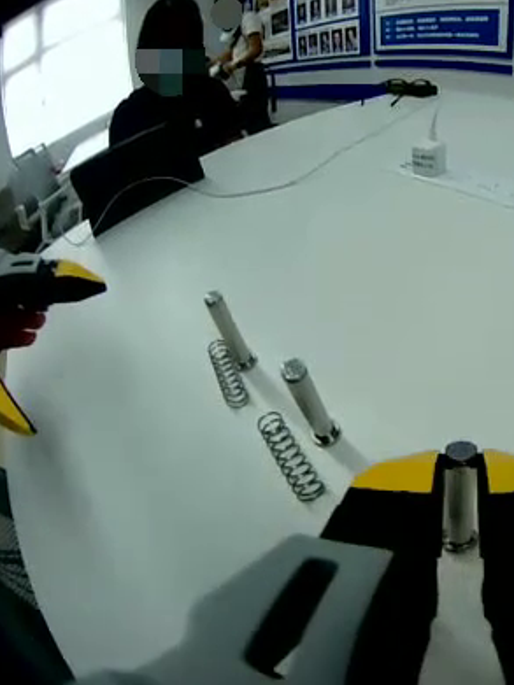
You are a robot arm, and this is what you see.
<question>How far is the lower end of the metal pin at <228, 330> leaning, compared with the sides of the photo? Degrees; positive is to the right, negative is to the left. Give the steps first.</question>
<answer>Ends: lower <249, 367>; upper <210, 292>
Result: 27</answer>
